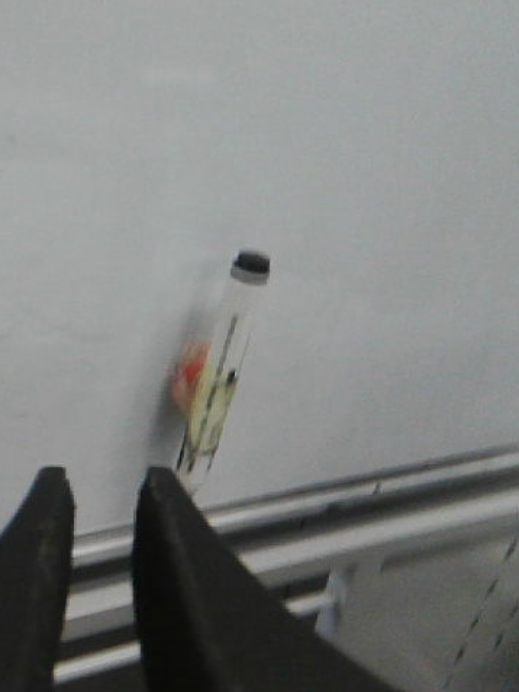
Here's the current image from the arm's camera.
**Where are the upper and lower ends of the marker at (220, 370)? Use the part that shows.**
(254, 251) and (186, 491)

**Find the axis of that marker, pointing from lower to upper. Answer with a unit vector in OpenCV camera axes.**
(0.27, -0.86, -0.43)

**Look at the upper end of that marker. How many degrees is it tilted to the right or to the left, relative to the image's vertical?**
Right by 16 deg

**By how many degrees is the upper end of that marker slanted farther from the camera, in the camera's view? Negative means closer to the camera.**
-29

